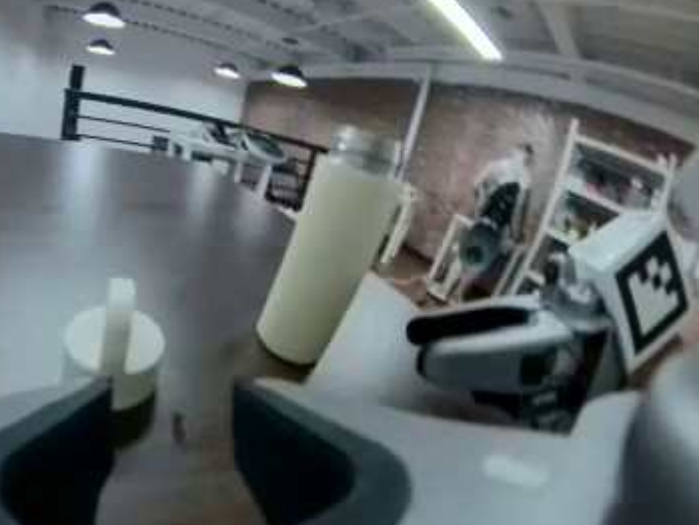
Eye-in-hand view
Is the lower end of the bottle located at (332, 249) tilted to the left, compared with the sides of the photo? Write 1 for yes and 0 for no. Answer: 1
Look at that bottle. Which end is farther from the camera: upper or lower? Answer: Lower
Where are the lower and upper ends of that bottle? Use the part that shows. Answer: (283, 358) and (372, 133)
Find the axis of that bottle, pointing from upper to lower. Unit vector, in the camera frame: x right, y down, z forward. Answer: (-0.38, 0.91, 0.16)
